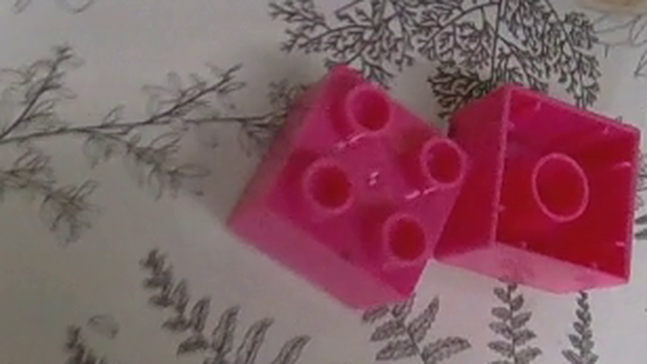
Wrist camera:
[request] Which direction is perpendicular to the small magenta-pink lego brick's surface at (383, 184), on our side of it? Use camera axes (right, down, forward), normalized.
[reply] x=0.43, y=-0.23, z=-0.87
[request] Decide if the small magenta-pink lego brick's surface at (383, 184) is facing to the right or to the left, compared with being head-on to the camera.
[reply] Right
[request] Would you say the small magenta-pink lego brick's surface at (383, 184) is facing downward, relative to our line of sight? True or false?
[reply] False
